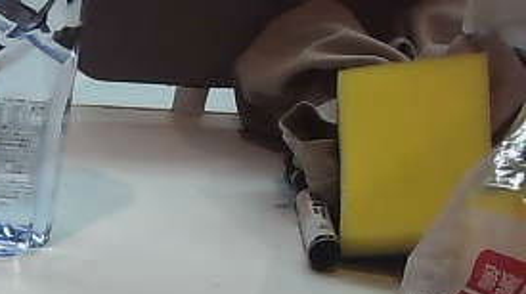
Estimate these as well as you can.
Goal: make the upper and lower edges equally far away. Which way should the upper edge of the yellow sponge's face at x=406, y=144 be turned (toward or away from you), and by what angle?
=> Turn it 26° toward me.
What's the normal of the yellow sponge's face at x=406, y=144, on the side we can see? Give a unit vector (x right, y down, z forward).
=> (-0.05, -0.44, -0.90)
